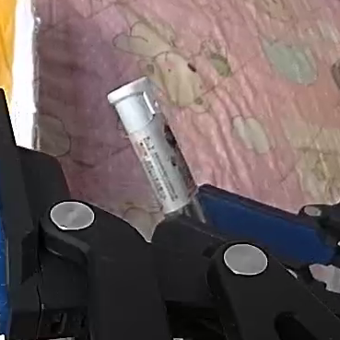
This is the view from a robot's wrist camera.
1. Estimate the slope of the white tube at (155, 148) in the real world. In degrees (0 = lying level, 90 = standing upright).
16 deg.
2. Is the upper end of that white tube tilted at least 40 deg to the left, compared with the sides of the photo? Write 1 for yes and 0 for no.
0
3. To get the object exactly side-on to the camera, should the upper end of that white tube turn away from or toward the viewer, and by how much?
Turn it 9 deg away from the viewer.
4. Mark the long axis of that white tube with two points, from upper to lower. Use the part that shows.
(127, 83) and (182, 213)
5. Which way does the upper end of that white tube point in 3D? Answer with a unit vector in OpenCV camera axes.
x=-0.40, y=-0.90, z=-0.20
